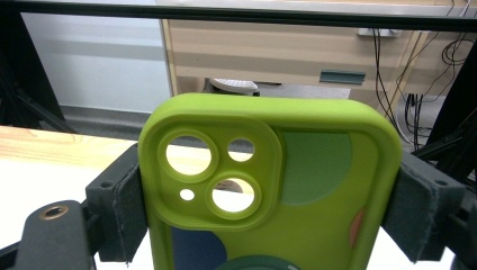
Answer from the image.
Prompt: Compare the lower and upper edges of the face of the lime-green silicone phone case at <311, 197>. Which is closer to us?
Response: upper

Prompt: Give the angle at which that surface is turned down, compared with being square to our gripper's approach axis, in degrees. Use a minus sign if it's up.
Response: 4

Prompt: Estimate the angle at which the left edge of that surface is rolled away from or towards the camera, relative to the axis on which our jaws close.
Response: 0°

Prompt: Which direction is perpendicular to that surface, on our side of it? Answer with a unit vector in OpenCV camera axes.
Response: [0.01, 0.36, -0.93]

